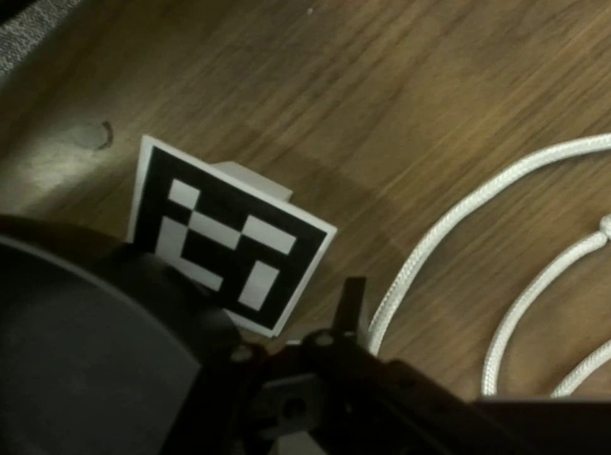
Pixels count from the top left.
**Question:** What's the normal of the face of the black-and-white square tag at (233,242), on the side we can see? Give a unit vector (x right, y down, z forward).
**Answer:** x=-0.27, y=0.56, z=-0.79

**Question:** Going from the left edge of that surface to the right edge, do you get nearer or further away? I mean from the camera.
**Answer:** nearer

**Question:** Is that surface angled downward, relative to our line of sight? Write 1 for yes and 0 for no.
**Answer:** 1

